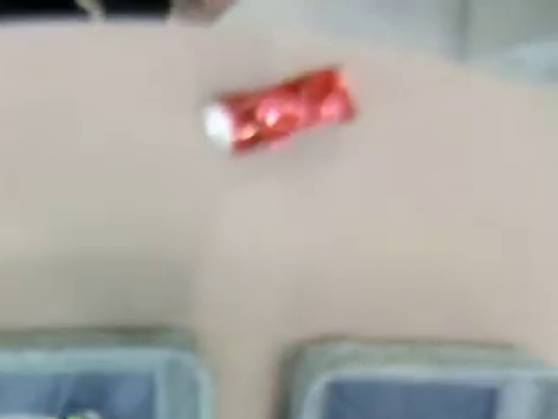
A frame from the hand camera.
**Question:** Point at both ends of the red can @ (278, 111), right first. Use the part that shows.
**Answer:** (349, 90) and (208, 134)

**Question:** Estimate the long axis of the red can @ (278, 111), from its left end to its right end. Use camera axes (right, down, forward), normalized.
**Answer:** x=0.90, y=-0.33, z=0.27

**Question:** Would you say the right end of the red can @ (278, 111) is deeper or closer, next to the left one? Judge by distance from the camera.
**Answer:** Deeper.

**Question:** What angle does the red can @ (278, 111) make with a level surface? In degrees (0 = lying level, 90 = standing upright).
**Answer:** 2°.

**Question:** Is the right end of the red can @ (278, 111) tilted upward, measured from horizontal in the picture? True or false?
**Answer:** True.

